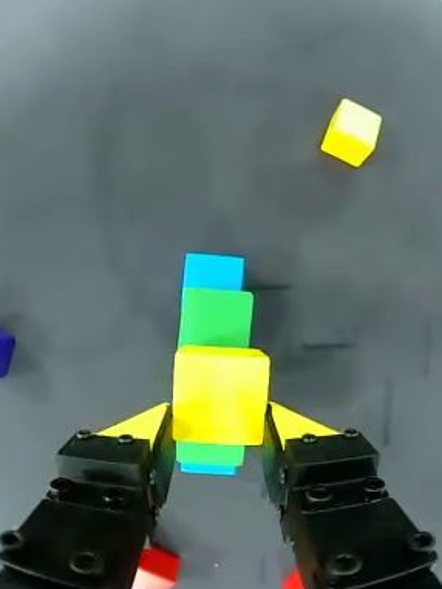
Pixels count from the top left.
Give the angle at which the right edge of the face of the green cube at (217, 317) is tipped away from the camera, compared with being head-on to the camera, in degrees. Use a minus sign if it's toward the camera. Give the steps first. Normal (right, down, forward): (-0.01, -0.08, -1.00)
Result: -1
